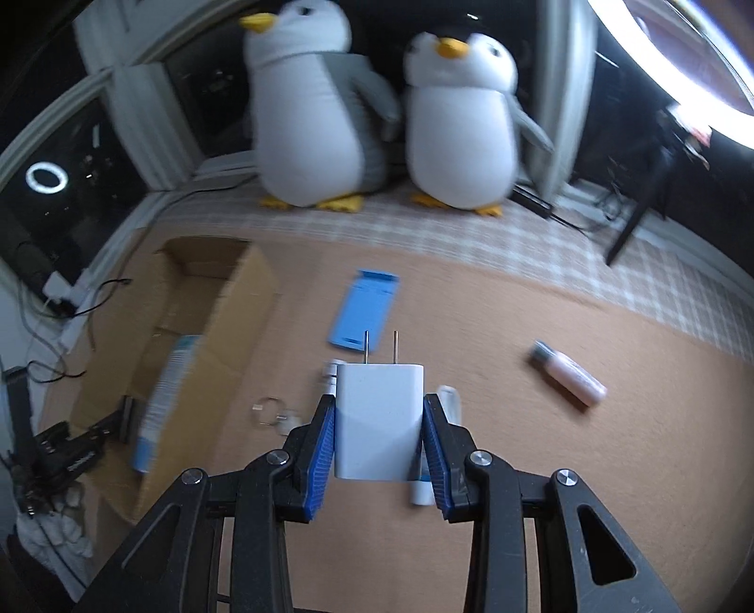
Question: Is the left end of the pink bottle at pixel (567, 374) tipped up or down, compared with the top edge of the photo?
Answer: Up.

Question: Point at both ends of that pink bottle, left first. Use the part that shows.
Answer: (531, 347) and (602, 402)

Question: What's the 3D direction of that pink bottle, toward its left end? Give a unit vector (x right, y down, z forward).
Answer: x=-0.65, y=-0.51, z=0.57

